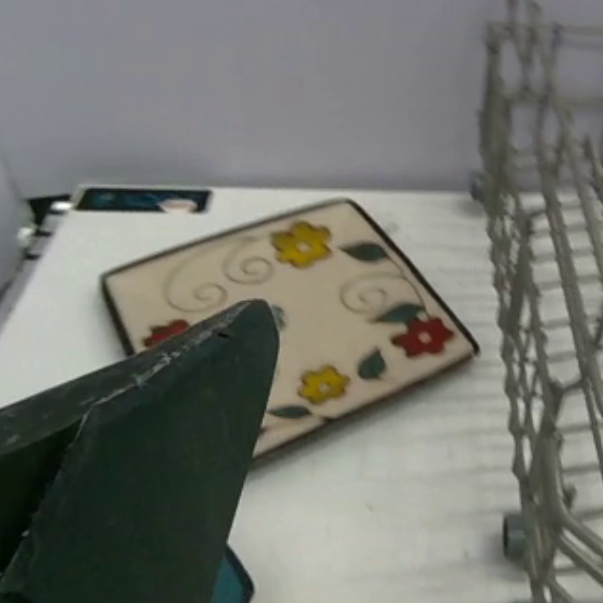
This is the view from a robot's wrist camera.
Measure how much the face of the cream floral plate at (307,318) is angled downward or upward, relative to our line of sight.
up by 43 degrees
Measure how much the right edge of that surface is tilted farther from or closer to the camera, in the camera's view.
closer by 6 degrees
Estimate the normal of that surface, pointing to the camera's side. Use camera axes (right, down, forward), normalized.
(-0.07, -0.69, -0.72)
